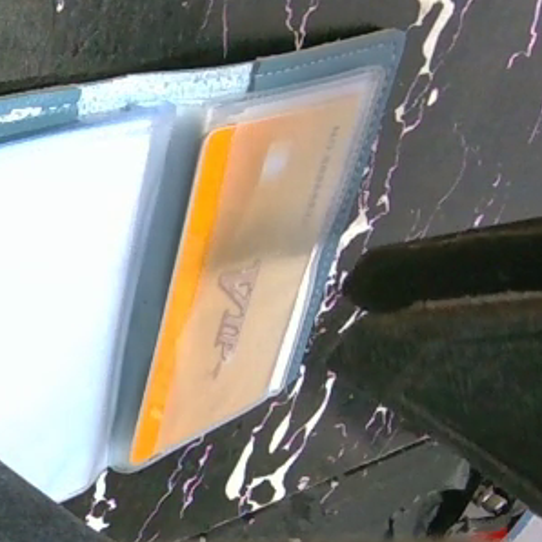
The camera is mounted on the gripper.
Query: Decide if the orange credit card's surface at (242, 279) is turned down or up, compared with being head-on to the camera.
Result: down
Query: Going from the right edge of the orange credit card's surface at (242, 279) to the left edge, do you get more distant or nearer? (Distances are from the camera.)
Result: nearer
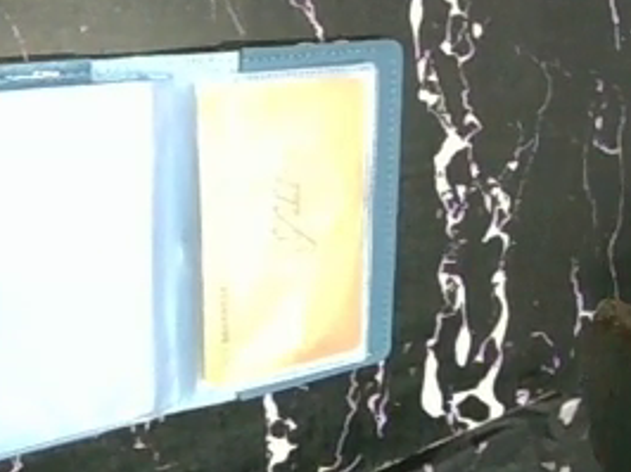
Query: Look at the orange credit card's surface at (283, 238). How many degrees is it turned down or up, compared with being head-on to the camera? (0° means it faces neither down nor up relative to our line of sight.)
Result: 16 degrees down
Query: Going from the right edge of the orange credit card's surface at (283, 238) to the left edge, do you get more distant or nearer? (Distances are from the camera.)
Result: nearer
